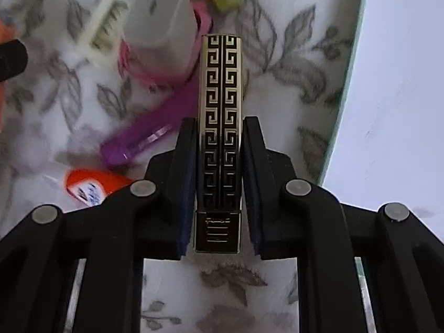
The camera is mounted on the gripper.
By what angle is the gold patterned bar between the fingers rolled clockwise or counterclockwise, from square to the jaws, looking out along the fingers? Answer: Clockwise by 1°
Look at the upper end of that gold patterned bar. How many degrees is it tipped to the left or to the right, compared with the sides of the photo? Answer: To the right by 1°
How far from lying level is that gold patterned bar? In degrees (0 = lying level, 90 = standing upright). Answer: 7°
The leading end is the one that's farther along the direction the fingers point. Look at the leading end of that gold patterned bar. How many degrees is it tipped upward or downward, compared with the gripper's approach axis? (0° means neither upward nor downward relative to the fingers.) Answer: Upward by 56°
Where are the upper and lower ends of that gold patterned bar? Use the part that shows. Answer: (222, 34) and (217, 252)
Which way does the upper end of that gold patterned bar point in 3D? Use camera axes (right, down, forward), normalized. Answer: [0.02, -1.00, -0.05]
